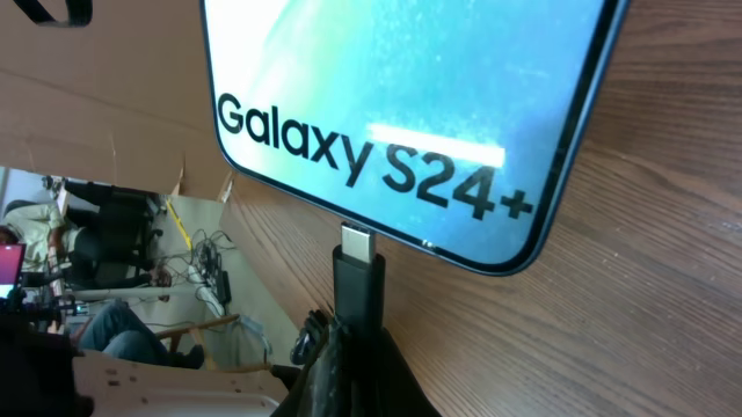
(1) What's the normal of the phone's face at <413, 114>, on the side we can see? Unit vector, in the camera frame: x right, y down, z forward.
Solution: (-0.52, 0.32, -0.79)
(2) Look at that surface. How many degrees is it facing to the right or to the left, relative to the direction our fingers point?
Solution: 31° left.
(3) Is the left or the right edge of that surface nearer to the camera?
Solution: Right.
